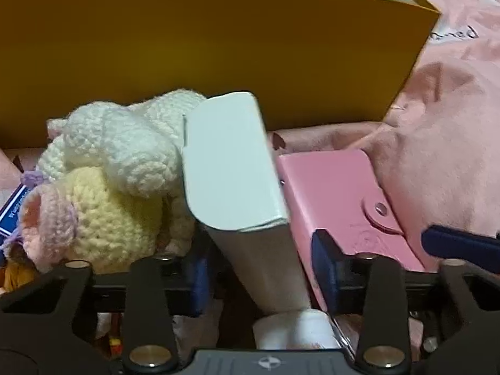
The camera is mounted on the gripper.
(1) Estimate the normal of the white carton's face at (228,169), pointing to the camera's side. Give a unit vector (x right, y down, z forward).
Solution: [-0.10, -0.59, -0.80]
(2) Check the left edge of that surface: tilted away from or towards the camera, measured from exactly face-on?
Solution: Away from the camera.
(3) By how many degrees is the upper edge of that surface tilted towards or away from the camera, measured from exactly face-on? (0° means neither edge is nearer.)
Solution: 39 degrees away from the camera.
